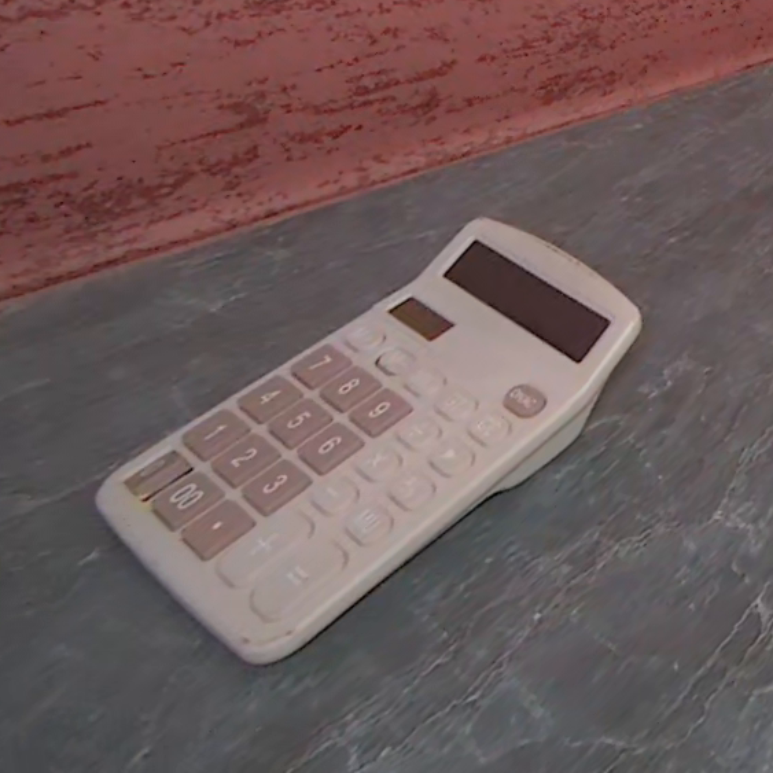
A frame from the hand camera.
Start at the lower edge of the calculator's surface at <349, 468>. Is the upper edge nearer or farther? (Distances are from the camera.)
Farther
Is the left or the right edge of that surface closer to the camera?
Right
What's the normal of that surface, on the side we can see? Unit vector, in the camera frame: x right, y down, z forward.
(-0.33, -0.68, -0.65)
